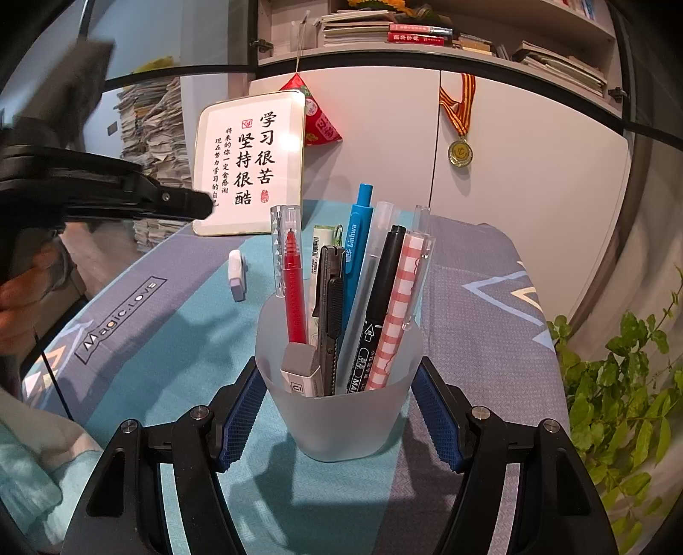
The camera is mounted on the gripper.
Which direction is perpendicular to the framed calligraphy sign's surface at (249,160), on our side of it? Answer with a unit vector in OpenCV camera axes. [-0.04, 0.17, -0.98]
